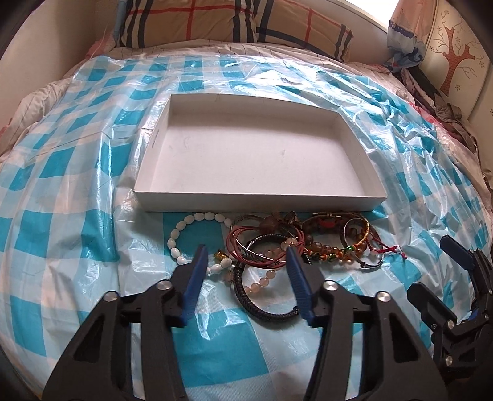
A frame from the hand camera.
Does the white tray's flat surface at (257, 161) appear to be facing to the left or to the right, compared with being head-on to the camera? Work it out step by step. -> Normal (right, down, forward): x=0.15, y=-0.51, z=-0.85
Result: Right
